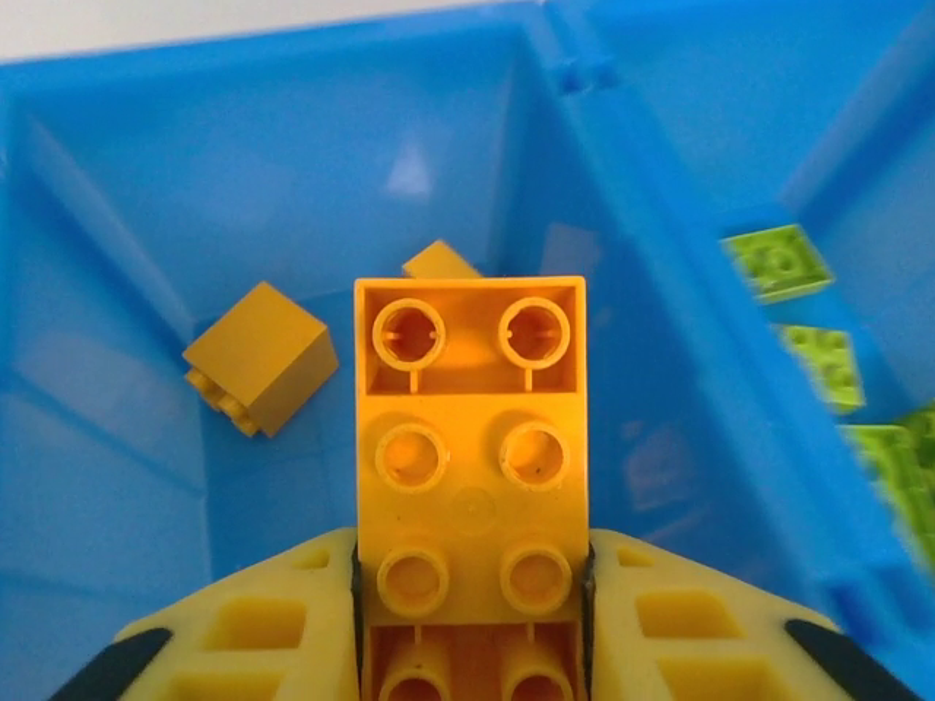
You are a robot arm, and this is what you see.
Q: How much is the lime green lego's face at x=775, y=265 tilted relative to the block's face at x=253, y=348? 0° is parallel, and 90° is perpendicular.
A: 0 degrees.
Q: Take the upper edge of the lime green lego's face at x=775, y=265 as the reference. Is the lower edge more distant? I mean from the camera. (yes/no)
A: No.
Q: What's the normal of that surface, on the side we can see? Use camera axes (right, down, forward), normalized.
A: [0.05, -0.42, -0.91]
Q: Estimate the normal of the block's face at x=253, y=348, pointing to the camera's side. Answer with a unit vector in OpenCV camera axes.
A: [0.05, -0.43, -0.90]
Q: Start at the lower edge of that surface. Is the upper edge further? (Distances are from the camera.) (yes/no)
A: Yes.
